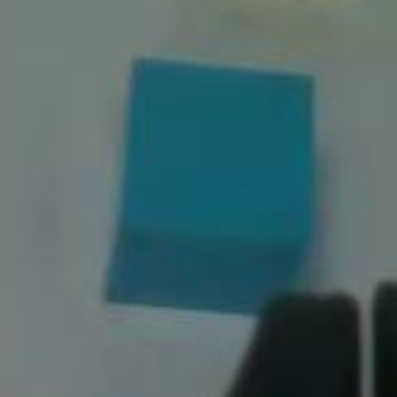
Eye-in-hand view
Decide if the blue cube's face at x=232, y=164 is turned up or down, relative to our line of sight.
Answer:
Up
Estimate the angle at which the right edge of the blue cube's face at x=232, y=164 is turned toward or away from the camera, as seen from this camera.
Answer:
Away by 10°
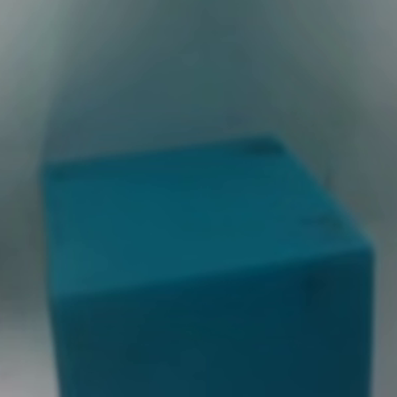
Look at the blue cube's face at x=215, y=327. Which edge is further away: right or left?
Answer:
Right
